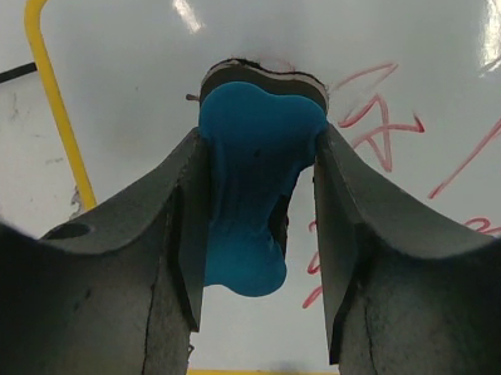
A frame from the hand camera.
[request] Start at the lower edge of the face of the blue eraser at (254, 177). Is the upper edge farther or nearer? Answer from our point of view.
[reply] nearer
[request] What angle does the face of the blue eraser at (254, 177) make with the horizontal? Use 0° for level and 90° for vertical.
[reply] 28°
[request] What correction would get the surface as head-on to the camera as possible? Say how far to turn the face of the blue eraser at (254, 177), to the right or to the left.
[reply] 0°
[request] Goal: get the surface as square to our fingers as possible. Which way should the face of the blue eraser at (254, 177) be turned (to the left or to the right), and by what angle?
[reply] turn it to the left by 2°
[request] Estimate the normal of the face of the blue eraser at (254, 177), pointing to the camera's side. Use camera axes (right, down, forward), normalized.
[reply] (-0.01, 0.48, -0.88)
